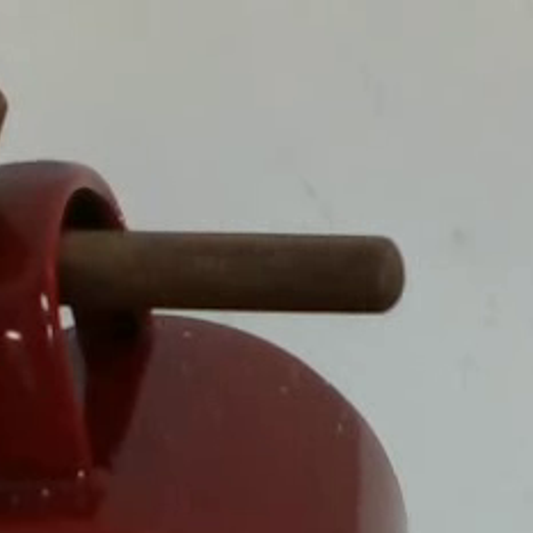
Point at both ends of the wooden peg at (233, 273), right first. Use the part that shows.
(404, 276) and (60, 269)
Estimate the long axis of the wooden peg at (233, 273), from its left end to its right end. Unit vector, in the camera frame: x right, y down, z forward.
x=0.95, y=0.02, z=-0.30
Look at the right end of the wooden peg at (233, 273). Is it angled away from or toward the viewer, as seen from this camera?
Toward the viewer
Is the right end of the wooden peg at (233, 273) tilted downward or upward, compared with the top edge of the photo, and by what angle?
1° downward
